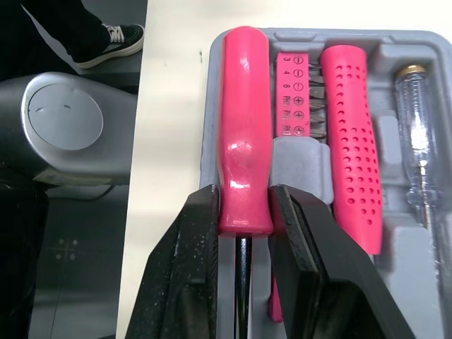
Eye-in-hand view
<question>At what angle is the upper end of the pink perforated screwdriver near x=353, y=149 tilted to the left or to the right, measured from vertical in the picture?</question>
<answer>left by 7°</answer>
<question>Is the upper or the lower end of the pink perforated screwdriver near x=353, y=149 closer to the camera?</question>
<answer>lower</answer>
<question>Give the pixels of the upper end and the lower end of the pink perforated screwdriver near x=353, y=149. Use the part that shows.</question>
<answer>x=340, y=44 and x=365, y=254</answer>
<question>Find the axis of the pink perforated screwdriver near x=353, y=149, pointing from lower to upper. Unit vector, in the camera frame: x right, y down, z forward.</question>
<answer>(0.00, -0.97, 0.25)</answer>
